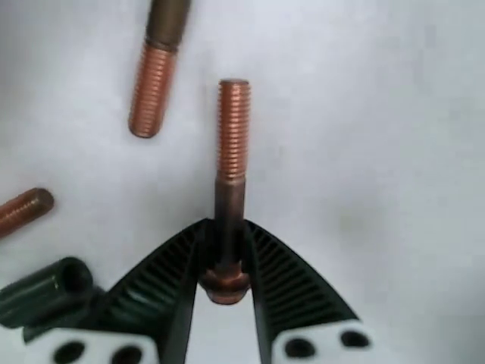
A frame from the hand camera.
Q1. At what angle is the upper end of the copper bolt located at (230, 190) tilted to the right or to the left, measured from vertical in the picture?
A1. to the right by 3 degrees

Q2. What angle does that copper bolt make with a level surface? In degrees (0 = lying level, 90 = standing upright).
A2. 8 degrees

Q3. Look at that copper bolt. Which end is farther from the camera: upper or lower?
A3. the lower end

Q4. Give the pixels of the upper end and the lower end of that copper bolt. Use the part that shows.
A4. (237, 79) and (224, 303)

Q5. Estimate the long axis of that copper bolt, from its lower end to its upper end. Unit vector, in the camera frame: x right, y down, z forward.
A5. x=0.06, y=-0.93, z=-0.36

